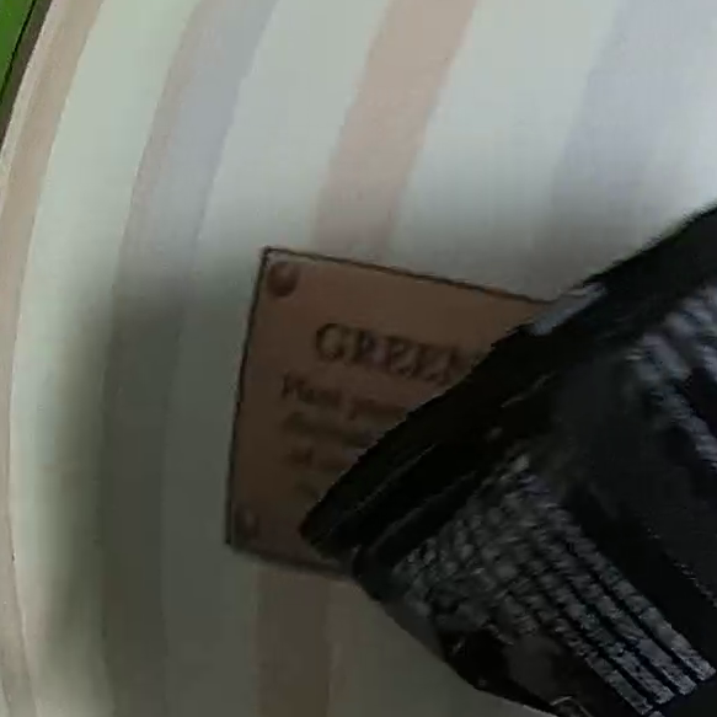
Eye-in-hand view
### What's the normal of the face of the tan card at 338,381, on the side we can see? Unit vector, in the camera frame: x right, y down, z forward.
(-0.38, 0.09, -0.92)

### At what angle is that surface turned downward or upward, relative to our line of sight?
7 degrees down

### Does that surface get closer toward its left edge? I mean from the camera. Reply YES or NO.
NO

